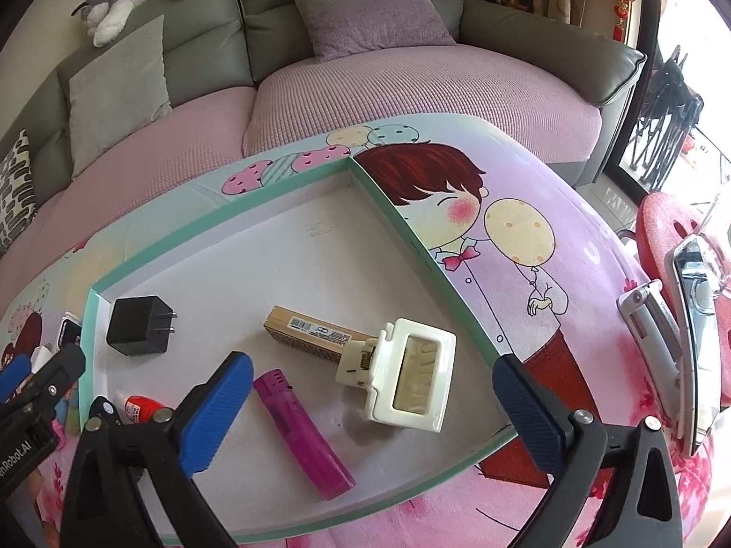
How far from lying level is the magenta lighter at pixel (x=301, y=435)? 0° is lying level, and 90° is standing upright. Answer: 4 degrees
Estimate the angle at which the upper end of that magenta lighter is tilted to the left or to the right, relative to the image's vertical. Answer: 31 degrees left
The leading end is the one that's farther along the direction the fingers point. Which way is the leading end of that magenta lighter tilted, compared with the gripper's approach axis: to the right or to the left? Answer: left
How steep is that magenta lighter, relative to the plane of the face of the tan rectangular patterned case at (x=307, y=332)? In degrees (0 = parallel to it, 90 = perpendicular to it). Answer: 5 degrees
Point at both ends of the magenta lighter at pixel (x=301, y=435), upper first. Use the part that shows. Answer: (x=267, y=372) and (x=340, y=495)
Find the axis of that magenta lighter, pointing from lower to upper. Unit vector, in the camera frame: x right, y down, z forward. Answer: [-0.54, -0.70, 0.46]
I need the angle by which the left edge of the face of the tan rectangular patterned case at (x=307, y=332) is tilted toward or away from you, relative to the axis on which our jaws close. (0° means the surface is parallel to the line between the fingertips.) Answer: 5 degrees away
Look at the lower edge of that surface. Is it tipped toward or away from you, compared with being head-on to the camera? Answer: toward
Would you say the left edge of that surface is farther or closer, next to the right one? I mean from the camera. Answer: farther
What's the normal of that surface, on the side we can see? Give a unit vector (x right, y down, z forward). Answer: [-0.09, -0.58, -0.81]
